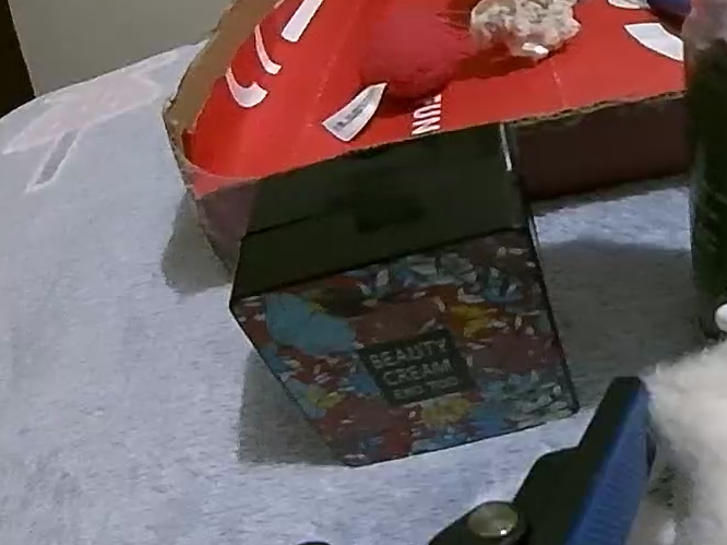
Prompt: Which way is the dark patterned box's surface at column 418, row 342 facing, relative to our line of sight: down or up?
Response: down

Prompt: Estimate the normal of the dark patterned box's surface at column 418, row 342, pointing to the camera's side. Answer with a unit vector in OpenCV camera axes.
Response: [-0.06, 0.67, -0.74]

